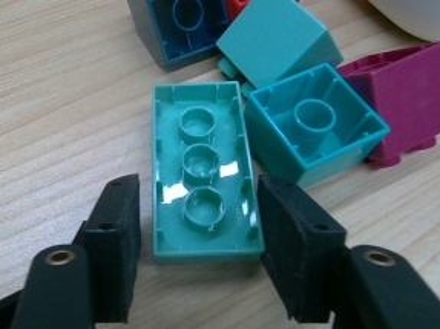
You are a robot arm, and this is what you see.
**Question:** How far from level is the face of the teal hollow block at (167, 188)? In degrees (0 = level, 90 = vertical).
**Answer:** 1 degree

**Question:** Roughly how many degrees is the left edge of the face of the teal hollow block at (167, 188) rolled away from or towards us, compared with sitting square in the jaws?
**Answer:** 2 degrees away from us

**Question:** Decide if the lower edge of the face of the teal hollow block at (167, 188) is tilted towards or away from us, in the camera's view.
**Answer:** towards us

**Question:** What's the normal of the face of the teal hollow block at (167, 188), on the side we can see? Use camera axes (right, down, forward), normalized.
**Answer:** [0.10, -0.48, -0.87]

